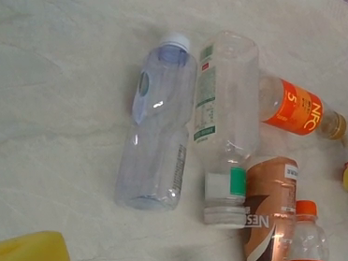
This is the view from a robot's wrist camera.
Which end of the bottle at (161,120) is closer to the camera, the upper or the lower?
The lower end.
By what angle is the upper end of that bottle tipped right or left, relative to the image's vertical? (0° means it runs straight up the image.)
Right by 11°.
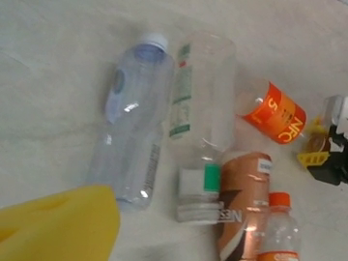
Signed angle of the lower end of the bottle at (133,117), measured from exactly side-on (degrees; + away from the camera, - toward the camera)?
-28
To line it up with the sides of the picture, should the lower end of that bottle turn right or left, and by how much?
Turn it right by 11°.
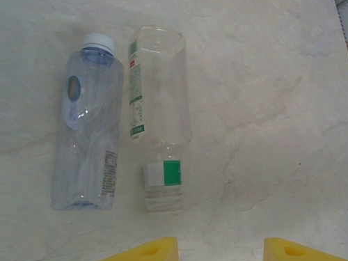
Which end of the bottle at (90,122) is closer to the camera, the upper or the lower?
The lower end.
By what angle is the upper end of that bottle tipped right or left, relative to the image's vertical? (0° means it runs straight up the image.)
Right by 3°.
